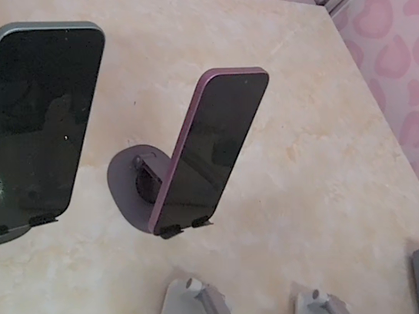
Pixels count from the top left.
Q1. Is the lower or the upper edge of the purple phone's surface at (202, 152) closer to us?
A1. Upper

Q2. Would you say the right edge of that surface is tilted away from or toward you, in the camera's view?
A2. Away

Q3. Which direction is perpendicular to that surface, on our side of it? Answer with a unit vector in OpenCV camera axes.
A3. x=0.60, y=0.59, z=-0.53

